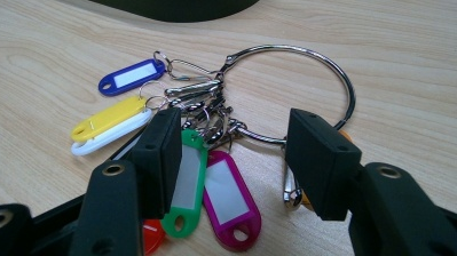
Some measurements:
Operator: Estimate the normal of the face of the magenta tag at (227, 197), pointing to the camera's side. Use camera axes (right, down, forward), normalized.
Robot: [-0.04, -0.54, -0.84]
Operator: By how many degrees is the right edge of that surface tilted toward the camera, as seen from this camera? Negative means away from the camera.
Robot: 2
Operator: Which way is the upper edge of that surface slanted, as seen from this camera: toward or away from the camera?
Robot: Away
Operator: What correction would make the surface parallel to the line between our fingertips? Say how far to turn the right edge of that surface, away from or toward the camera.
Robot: Turn it away from the camera by 5 deg
